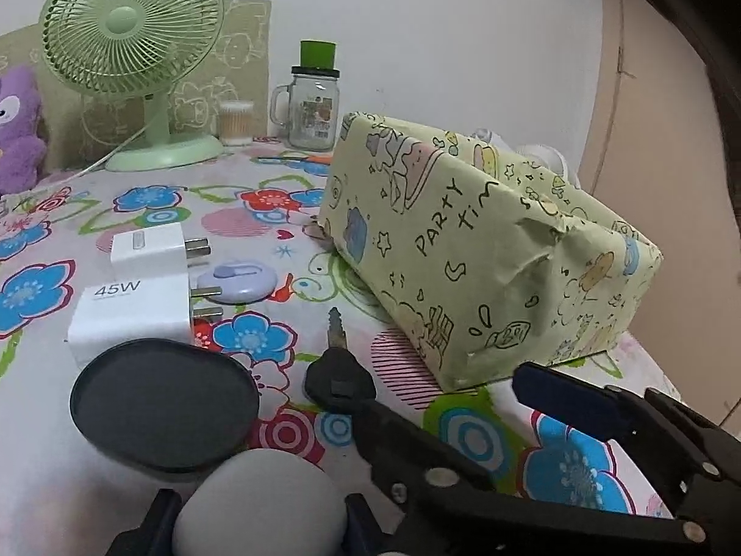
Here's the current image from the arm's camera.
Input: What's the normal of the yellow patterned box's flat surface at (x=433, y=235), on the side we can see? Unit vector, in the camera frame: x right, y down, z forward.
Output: x=-0.86, y=0.05, z=-0.51
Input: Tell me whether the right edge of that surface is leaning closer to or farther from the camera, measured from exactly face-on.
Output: closer to the camera
